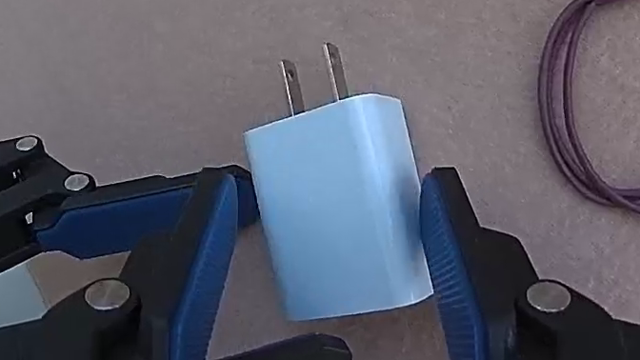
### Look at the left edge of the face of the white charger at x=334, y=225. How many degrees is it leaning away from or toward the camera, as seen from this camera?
away from the camera by 25°

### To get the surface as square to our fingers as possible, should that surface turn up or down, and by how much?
turn it down by 25°

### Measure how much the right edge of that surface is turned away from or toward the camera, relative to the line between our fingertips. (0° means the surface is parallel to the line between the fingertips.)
toward the camera by 26°

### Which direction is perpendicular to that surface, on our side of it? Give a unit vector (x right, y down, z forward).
[-0.45, 0.06, -0.89]

